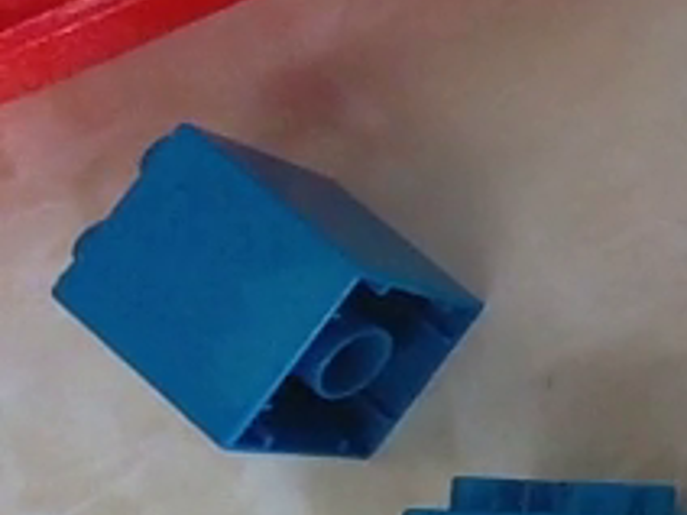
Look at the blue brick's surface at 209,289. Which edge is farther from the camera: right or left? Left
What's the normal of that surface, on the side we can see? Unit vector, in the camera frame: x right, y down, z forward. [-0.57, -0.19, -0.80]
